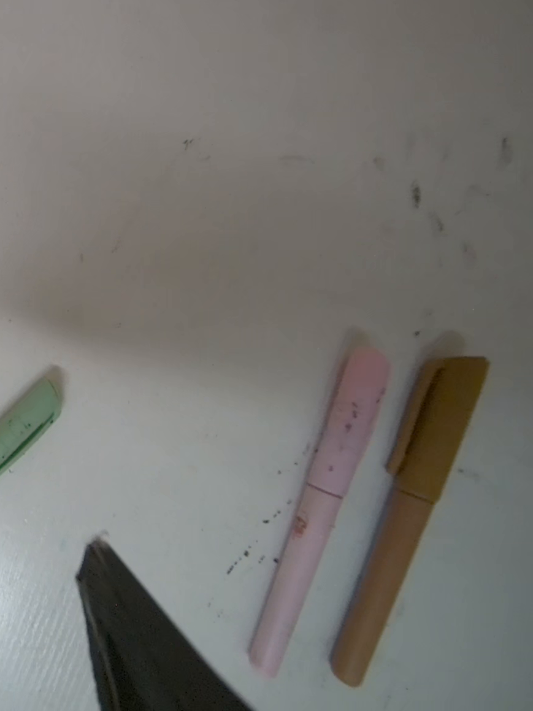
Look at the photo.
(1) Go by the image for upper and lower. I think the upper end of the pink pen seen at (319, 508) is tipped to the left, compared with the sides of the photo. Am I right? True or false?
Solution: false
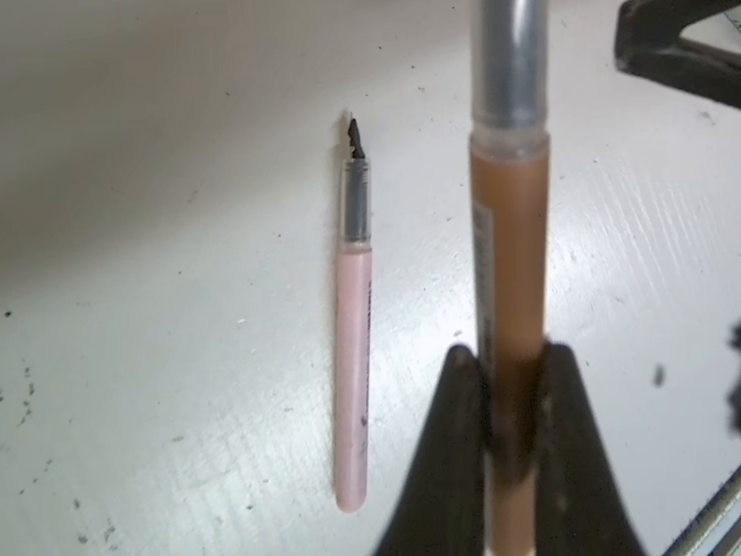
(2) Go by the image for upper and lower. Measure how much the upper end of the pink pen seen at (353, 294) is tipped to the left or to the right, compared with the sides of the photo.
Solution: 1 degree to the right
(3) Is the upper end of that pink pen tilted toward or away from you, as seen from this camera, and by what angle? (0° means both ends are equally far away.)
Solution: 17 degrees toward me
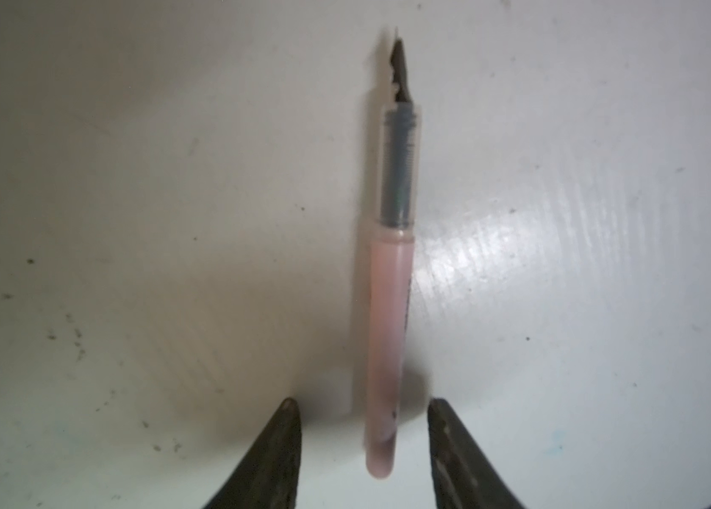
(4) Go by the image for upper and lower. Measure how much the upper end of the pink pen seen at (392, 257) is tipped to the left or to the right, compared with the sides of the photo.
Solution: 4 degrees to the right
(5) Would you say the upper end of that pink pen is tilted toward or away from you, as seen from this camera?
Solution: toward me
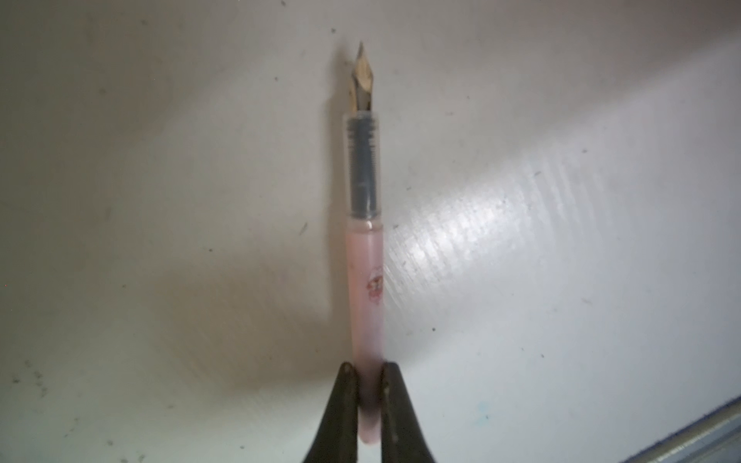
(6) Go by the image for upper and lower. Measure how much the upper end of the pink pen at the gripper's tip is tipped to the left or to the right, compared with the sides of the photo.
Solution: 2 degrees to the left
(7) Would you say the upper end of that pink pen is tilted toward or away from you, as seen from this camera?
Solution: toward me
